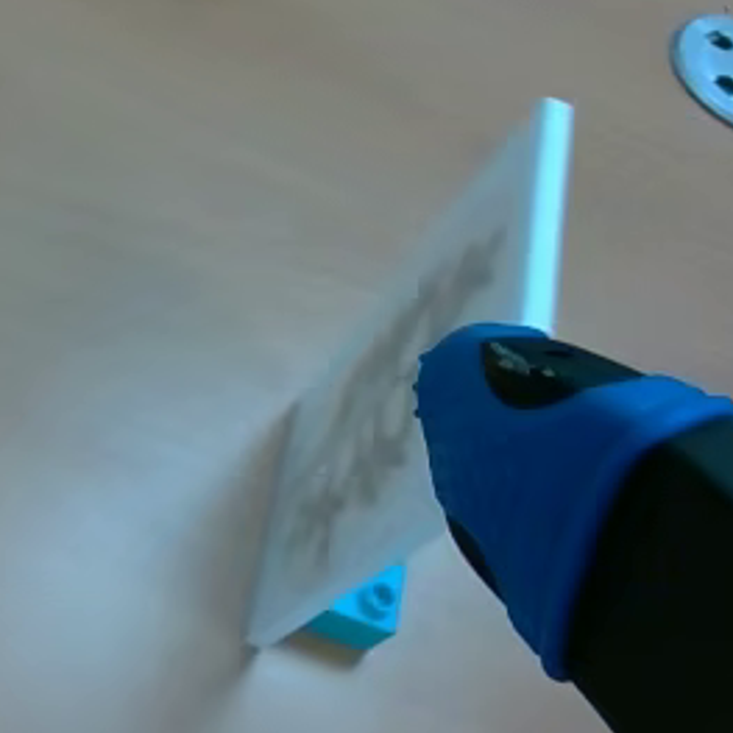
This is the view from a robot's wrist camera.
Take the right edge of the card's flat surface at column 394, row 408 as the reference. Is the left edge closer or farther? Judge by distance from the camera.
Farther
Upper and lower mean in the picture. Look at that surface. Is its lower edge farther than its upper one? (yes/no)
No
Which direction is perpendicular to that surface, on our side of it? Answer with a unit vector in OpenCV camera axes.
[-0.90, -0.33, -0.27]
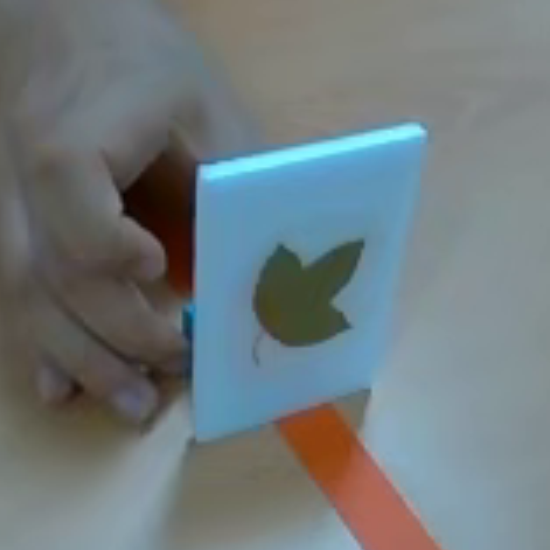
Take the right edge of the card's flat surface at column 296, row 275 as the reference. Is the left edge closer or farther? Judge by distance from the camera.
Closer
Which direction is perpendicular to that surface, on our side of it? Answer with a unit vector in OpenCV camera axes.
[0.43, 0.65, -0.63]
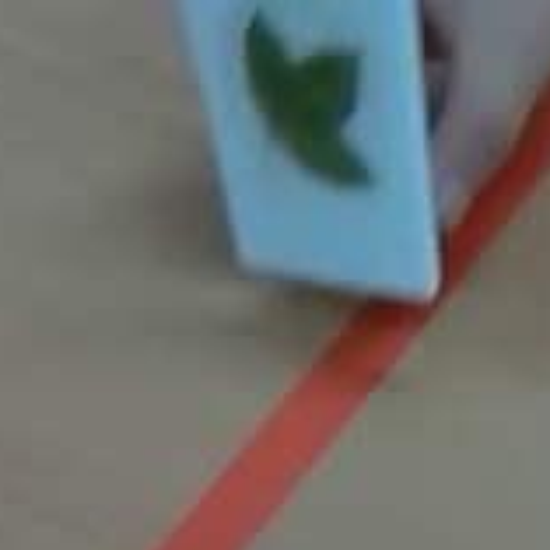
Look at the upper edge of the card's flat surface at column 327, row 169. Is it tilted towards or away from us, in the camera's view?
Towards
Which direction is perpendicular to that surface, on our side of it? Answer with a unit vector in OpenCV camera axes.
[-0.37, 0.54, -0.75]
